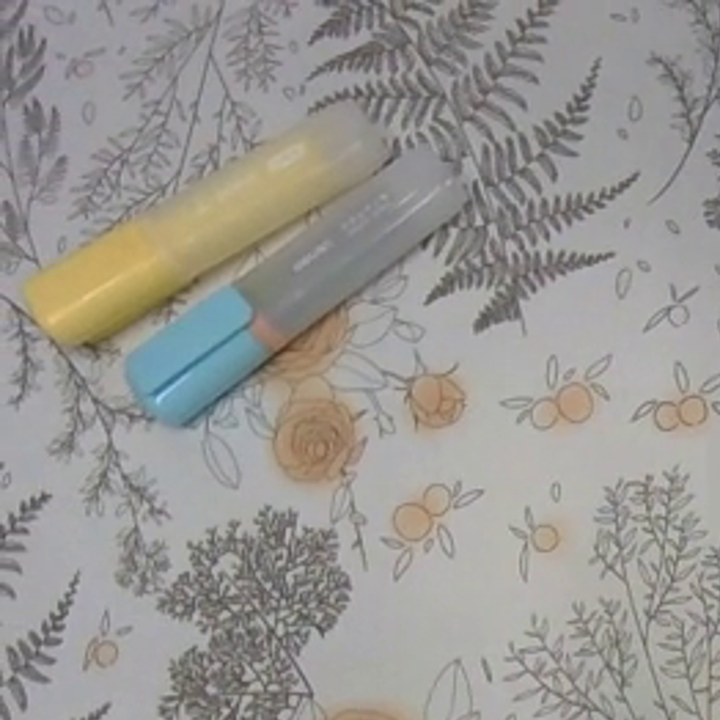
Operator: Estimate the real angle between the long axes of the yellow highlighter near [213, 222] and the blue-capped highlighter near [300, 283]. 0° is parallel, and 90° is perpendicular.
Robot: 7 deg
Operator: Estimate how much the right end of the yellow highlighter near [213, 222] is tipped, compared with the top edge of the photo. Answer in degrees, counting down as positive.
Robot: -31
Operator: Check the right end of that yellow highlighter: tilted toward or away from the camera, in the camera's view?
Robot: Toward
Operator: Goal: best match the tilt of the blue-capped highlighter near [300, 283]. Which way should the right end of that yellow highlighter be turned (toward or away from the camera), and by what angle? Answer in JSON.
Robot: {"turn": "away", "degrees": 5}
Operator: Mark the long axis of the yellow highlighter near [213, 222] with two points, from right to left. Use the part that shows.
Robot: [374, 125] and [40, 326]
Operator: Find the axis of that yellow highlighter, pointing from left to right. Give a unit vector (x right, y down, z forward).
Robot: [0.81, -0.57, -0.12]
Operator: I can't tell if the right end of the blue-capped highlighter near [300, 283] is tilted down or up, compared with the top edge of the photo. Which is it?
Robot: Up
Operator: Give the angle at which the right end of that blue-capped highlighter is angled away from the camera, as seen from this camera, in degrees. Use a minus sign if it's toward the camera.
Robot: -3
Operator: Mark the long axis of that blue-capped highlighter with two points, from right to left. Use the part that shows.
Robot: [451, 167] and [141, 405]
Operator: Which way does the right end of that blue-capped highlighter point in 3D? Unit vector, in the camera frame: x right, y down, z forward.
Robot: [0.76, -0.65, -0.05]
